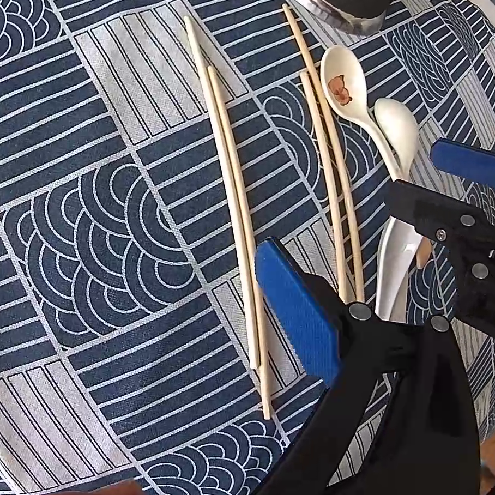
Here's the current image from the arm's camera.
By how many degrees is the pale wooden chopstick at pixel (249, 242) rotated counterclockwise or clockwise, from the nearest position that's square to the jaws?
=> 9° counterclockwise.
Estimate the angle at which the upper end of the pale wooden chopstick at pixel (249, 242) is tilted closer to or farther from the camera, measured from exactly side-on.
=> 4° closer to the camera.
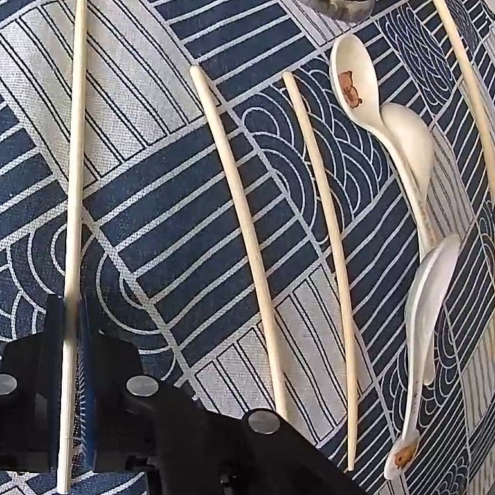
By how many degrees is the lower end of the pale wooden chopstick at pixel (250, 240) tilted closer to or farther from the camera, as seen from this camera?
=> 5° farther from the camera.
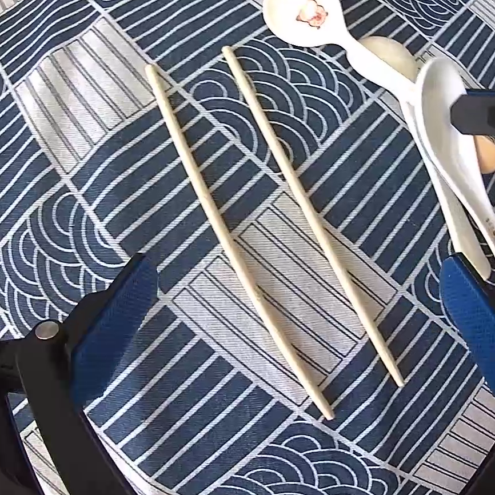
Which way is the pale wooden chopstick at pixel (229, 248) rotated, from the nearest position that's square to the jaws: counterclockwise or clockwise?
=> Counterclockwise.
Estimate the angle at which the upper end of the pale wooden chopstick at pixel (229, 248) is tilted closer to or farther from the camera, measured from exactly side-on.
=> 9° farther from the camera.
